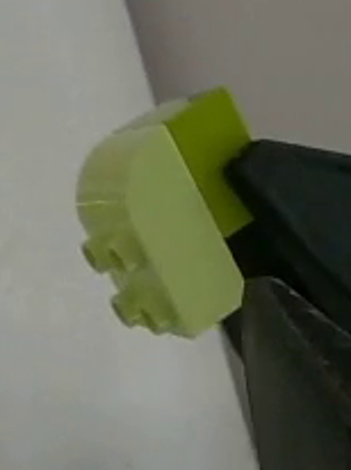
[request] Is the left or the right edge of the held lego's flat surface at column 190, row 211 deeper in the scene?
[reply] right
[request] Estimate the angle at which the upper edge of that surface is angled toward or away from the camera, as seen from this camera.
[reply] 0°
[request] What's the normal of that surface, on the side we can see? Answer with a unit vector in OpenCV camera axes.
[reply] x=0.51, y=0.03, z=-0.86
